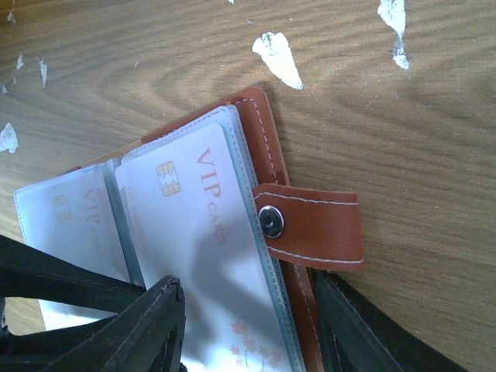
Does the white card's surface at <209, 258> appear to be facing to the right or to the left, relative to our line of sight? to the left
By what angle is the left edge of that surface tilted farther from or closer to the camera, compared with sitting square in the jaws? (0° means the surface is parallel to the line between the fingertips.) farther from the camera by 28°
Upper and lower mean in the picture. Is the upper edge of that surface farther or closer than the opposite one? closer
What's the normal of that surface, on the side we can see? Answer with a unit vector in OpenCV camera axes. x=-0.47, y=0.11, z=-0.88
